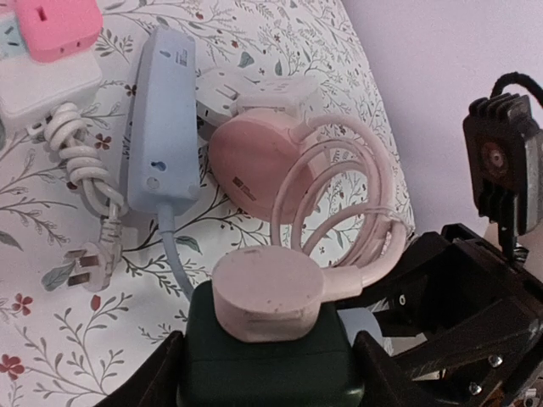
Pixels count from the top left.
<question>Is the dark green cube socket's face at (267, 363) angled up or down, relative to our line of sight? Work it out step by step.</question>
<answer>Normal (right, down, forward): (0.07, -0.85, -0.52)
Result: up</answer>
